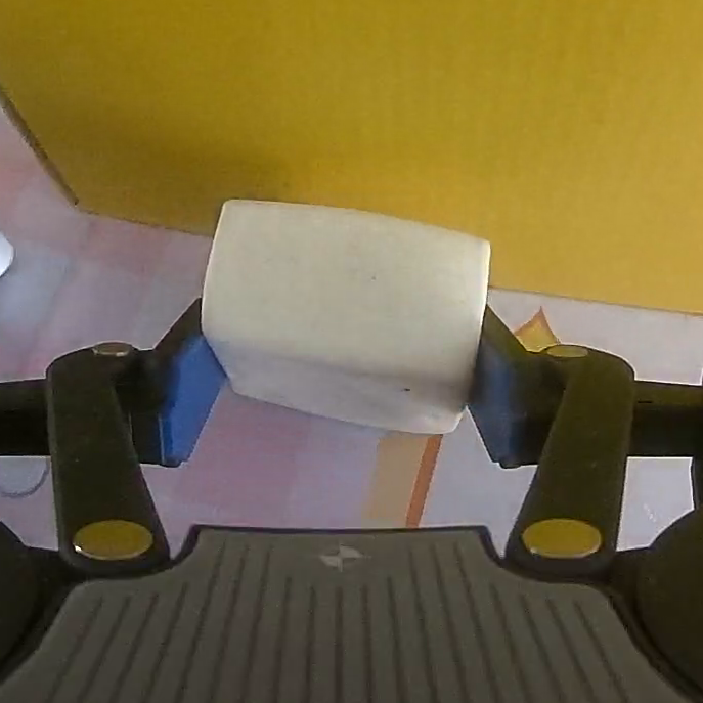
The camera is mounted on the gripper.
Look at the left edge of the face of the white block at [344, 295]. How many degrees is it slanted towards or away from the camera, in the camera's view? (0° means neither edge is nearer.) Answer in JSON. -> {"direction": "away", "degrees": 5}
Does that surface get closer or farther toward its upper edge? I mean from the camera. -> Farther
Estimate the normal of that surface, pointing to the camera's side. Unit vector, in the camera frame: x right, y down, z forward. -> [-0.08, -0.20, -0.98]
